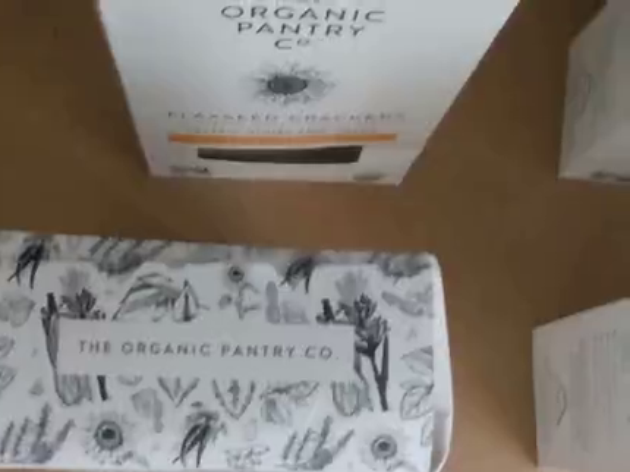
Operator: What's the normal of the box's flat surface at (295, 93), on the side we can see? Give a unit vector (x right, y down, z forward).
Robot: x=0.00, y=0.97, z=-0.24
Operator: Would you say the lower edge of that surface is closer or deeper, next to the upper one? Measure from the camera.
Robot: deeper
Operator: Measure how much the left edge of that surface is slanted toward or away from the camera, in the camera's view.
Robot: 0°
